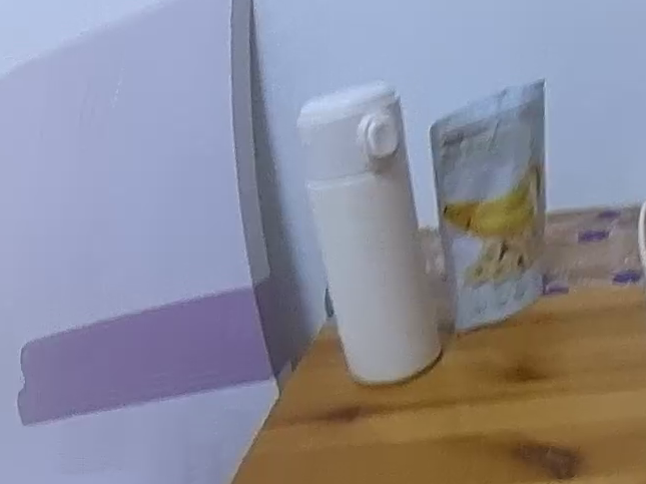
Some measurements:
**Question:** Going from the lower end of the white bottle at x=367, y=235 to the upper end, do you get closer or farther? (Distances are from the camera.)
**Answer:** closer

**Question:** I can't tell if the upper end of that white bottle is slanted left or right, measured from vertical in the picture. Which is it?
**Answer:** left

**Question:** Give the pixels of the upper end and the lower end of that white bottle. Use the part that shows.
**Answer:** x=346, y=89 and x=398, y=380

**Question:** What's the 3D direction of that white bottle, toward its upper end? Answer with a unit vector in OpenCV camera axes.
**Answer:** (-0.23, -0.92, -0.32)

